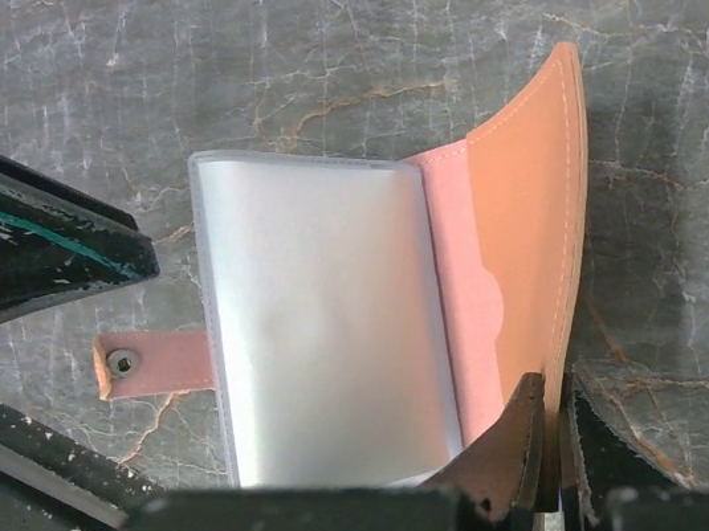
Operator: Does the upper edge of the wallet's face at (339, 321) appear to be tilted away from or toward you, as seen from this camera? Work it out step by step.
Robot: Normal (right, down, forward): [0.32, -0.22, -0.92]
Result: Away.
